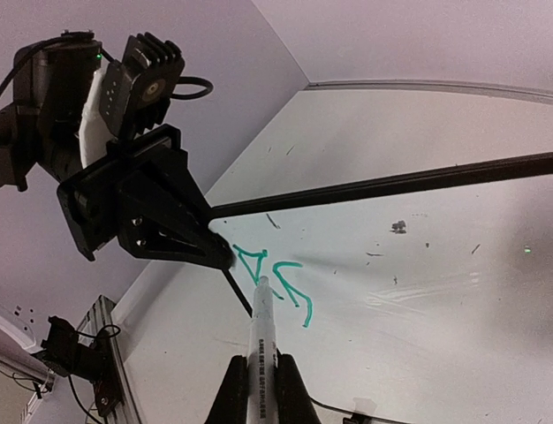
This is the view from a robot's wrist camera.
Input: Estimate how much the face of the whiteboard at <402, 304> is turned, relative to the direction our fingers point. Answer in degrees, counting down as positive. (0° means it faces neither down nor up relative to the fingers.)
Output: 12
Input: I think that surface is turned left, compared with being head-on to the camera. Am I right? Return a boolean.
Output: true
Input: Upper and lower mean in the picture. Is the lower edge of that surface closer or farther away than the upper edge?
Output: farther away
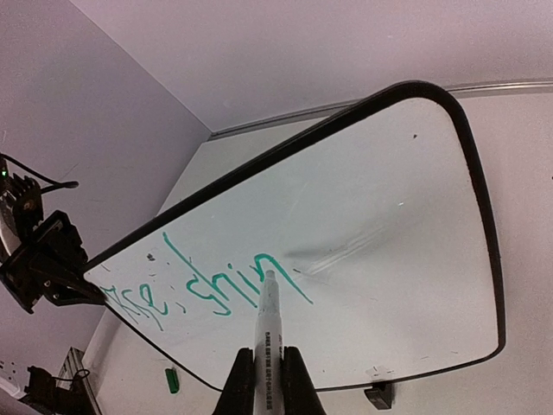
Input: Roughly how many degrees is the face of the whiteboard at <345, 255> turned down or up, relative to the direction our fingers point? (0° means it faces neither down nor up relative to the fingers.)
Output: down by 7°
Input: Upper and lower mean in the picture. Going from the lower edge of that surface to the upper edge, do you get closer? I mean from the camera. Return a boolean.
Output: true
